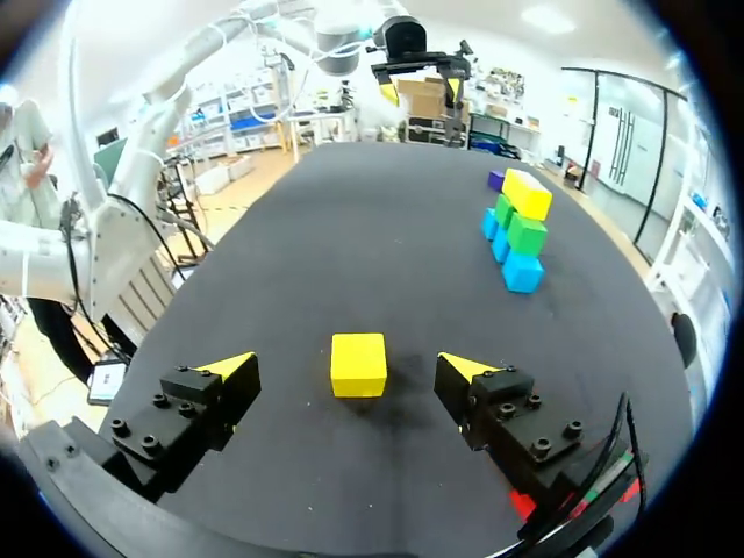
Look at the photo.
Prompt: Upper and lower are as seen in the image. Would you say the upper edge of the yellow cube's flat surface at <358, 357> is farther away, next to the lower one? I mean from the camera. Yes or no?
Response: yes

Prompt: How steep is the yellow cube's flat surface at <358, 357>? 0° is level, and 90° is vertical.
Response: 2 degrees

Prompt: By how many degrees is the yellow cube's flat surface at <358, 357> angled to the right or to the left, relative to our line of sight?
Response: 2 degrees left

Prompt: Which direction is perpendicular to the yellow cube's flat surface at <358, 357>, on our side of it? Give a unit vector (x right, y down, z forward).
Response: x=0.00, y=-0.74, z=-0.67

